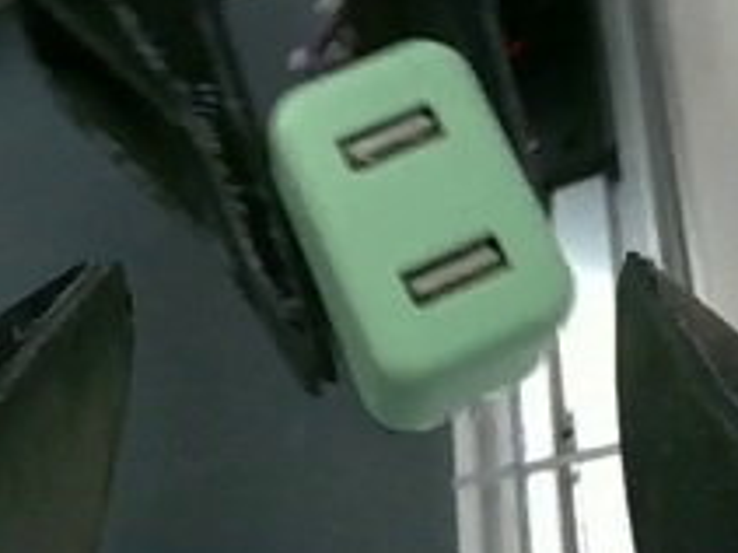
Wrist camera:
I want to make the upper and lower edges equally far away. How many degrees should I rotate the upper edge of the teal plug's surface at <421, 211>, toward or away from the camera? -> turn it toward the camera by 18°
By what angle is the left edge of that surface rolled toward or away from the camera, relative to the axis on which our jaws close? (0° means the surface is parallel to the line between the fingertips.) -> toward by 2°
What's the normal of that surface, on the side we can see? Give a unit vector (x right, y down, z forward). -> [-0.01, -0.26, -0.96]
